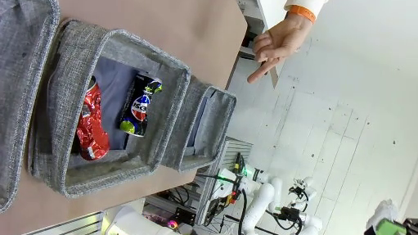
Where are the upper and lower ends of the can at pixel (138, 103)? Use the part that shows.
(149, 74) and (128, 133)
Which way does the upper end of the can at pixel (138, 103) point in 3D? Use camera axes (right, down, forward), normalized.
x=0.32, y=-0.94, z=0.10
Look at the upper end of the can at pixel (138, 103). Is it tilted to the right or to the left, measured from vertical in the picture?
To the right
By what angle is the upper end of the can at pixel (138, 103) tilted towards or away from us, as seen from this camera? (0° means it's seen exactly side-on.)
4° away from us
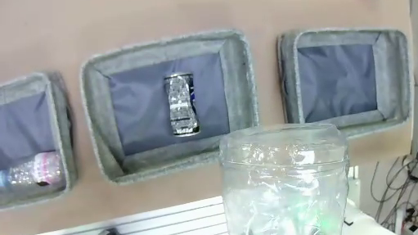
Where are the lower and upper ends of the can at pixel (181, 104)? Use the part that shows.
(186, 136) and (176, 72)
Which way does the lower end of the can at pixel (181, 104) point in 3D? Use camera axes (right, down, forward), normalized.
x=0.14, y=0.98, z=0.16
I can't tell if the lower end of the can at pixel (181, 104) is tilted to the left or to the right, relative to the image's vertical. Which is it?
To the right
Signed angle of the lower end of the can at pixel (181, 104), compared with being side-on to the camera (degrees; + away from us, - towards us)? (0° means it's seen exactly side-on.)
6
